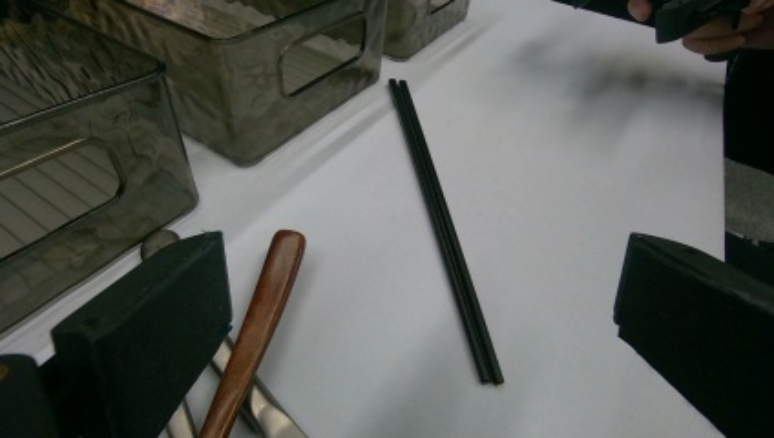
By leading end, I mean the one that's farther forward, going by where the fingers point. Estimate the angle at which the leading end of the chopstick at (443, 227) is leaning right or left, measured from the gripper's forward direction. left by 10 degrees
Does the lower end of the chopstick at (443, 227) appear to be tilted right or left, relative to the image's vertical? right
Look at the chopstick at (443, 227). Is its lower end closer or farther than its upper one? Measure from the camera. closer
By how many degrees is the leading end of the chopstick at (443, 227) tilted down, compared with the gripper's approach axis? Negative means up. -30
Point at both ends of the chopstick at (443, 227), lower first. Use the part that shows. (493, 385) and (396, 77)
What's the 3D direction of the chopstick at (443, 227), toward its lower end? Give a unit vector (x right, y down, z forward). [0.14, 0.74, -0.66]
